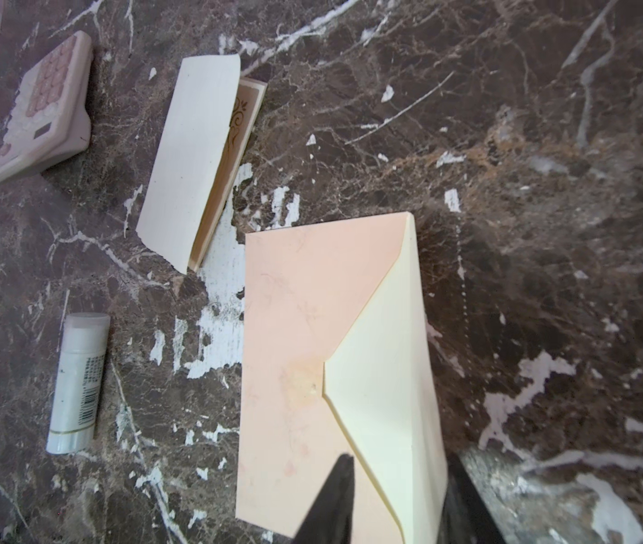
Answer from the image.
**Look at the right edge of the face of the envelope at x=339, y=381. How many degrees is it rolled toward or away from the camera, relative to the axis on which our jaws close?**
24 degrees toward the camera

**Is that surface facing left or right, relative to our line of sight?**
left

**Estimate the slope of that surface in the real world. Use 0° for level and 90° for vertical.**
0 degrees

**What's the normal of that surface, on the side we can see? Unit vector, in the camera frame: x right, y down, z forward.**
[-0.60, -0.08, -0.79]

